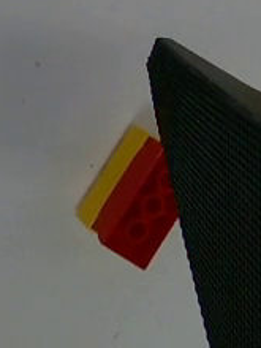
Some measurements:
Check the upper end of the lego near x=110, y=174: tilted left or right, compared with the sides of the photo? Right.
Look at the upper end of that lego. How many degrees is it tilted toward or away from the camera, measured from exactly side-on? 6 degrees toward.
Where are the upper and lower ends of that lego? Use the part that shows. x=140, y=127 and x=79, y=222
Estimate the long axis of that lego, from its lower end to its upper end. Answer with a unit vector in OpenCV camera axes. [0.56, -0.83, -0.09]
